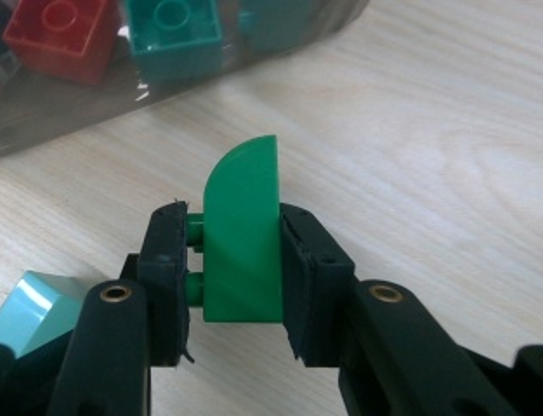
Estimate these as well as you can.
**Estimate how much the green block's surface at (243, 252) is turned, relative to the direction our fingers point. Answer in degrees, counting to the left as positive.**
3

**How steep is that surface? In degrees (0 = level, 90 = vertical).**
6°

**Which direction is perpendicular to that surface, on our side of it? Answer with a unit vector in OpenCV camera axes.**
[0.15, -0.14, -0.98]

